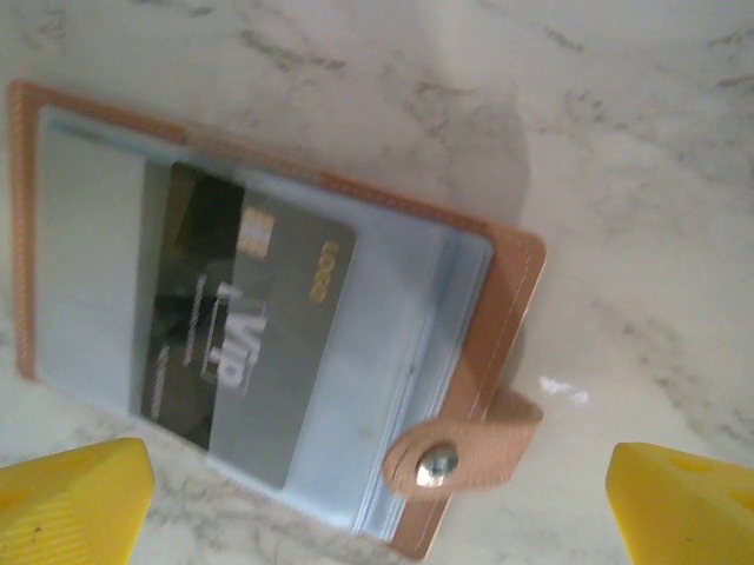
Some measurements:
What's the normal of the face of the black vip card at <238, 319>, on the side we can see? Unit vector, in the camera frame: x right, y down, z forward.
x=-0.30, y=0.24, z=-0.92
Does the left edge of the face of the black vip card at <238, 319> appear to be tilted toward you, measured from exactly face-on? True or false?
false
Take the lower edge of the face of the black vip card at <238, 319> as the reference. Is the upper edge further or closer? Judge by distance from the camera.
closer
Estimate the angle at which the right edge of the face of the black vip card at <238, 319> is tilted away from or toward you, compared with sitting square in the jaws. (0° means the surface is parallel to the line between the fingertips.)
toward me by 17 degrees
